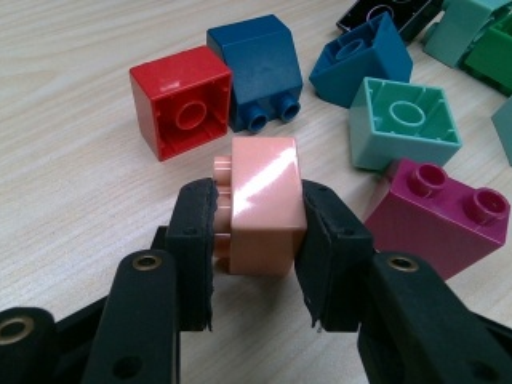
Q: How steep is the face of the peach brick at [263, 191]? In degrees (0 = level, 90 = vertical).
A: 4 degrees
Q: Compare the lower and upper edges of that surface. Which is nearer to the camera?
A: the lower edge
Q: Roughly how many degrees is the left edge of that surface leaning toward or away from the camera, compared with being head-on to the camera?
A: toward the camera by 7 degrees
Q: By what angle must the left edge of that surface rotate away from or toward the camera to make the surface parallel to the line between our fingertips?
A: 0 degrees
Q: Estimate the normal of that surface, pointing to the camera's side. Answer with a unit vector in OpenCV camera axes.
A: x=0.08, y=-0.62, z=-0.78
